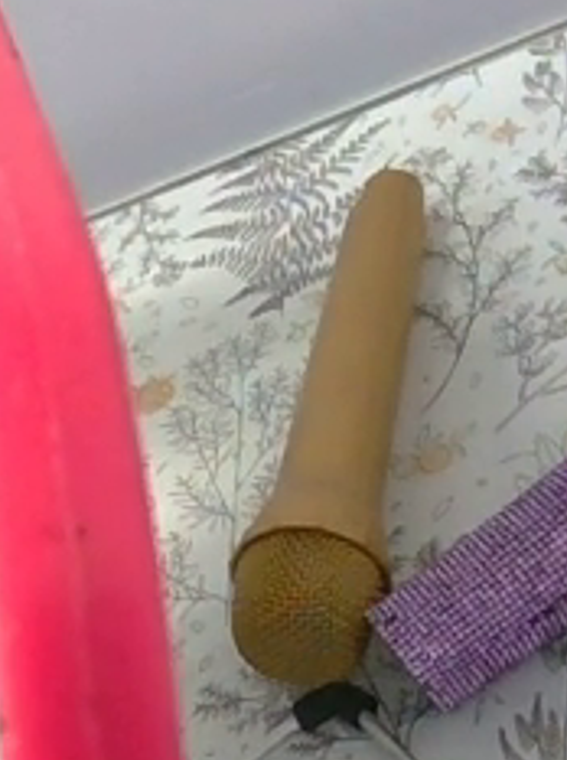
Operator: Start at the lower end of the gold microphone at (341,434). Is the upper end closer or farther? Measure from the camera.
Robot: Farther
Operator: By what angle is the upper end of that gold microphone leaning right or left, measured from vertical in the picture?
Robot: Right by 12 degrees
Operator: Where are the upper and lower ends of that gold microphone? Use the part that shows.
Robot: (399,170) and (286,682)
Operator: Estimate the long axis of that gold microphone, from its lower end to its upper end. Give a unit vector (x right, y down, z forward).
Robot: x=0.16, y=-0.62, z=0.77
